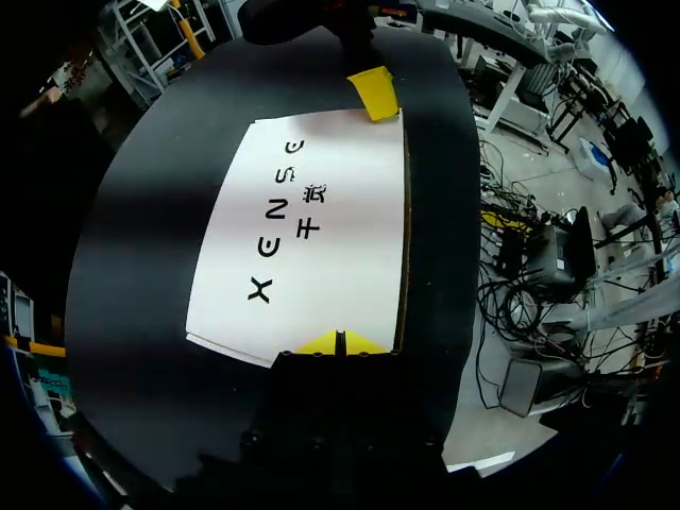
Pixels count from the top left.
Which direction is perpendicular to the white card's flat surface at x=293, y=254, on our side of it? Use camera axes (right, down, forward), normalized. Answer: (-0.20, -0.26, -0.95)
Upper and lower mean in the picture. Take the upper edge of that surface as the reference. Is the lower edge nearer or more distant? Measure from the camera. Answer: Nearer
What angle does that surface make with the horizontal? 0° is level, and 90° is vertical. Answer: 8 degrees
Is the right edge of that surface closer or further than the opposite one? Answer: Closer
